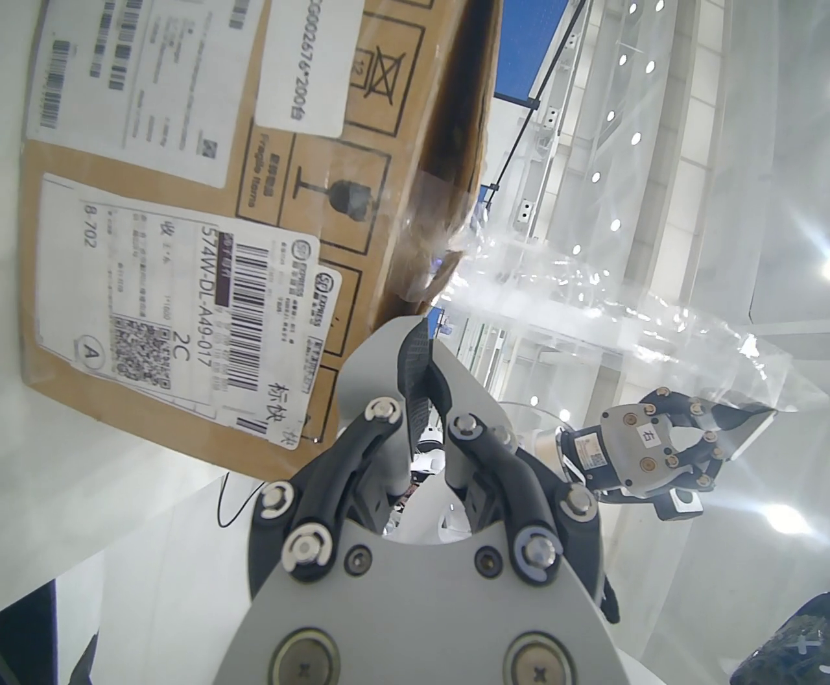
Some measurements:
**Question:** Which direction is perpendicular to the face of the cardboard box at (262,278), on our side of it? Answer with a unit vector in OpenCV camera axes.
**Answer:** (-0.08, 0.23, -0.97)

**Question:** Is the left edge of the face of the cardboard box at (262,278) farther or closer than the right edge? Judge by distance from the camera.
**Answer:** Farther.

